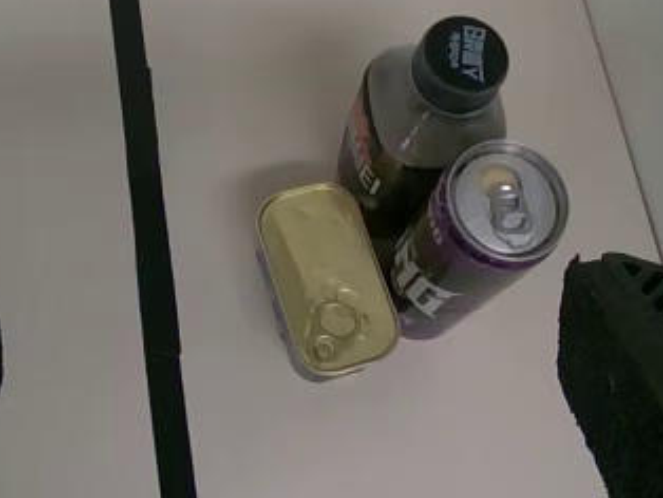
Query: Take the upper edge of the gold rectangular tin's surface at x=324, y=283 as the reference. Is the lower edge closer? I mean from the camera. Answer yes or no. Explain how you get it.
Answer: Normal (right, down, forward): [0.10, -0.28, -0.96]
Result: yes
